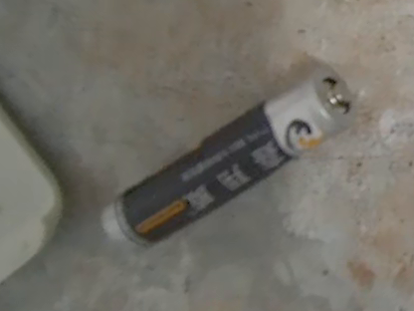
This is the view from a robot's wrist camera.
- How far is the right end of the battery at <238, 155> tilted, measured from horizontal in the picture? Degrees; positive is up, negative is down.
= 33
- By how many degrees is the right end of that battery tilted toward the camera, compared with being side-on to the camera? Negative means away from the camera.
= 36
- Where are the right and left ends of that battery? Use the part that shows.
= <346, 84> and <112, 238>
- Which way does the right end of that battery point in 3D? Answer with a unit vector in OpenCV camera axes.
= (0.67, -0.45, -0.60)
